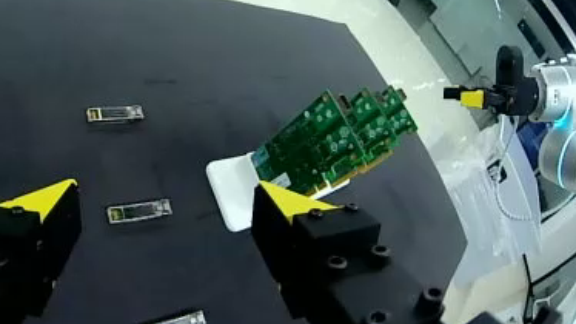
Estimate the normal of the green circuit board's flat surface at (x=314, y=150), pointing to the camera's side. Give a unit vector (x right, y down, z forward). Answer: [-0.62, 0.18, -0.76]
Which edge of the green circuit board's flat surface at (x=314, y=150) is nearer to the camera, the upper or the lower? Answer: the upper edge
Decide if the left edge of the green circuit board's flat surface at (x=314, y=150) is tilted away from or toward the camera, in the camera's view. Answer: away from the camera
